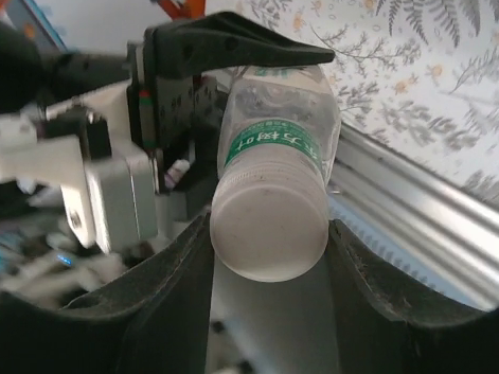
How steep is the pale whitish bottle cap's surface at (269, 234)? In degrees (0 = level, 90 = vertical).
53°
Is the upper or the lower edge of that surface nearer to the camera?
upper
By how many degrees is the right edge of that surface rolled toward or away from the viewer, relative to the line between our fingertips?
1° toward
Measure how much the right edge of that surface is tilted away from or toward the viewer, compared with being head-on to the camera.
2° toward
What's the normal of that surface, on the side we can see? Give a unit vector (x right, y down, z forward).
(-0.08, 0.37, -0.92)
